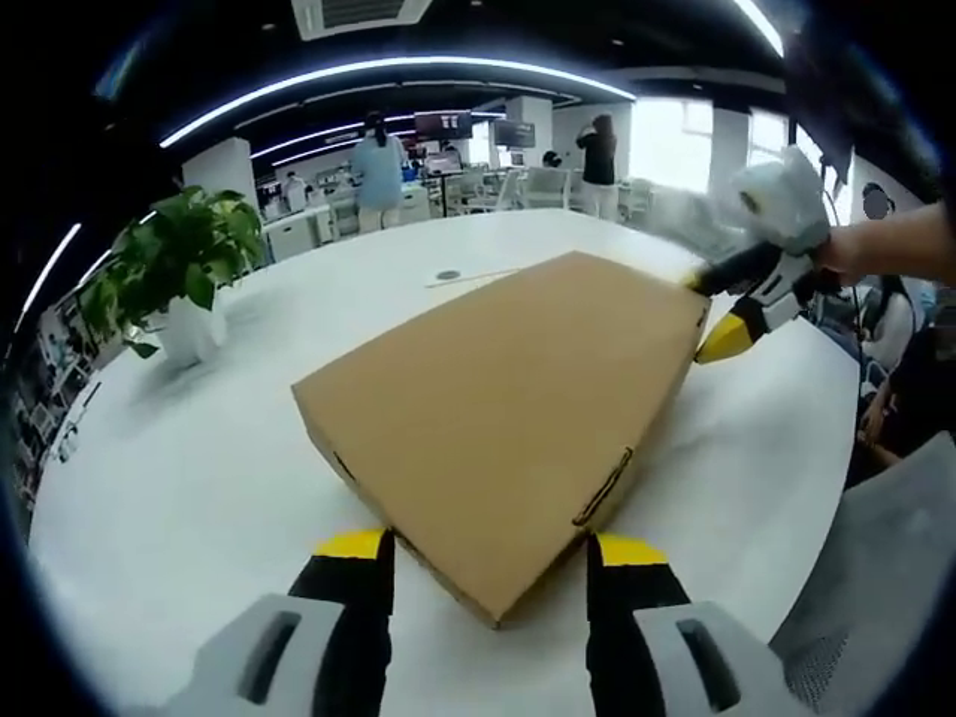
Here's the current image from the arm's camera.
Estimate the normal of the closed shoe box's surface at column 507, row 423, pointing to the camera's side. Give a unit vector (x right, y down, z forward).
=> (-0.04, -0.80, -0.59)
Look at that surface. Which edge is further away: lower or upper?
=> The upper edge
